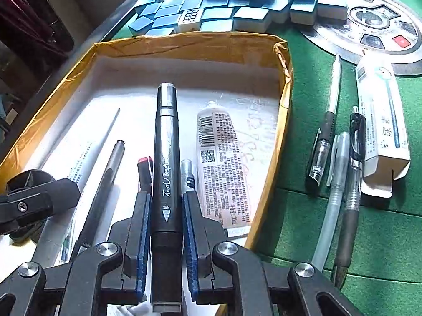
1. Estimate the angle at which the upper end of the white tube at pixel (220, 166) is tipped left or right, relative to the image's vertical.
8 degrees left.
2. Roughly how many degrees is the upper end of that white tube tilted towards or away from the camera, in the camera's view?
23 degrees away from the camera.
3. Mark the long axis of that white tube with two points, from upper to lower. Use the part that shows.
(210, 102) and (228, 230)
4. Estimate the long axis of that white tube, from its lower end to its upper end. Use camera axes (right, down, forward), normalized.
(-0.12, -0.91, 0.40)
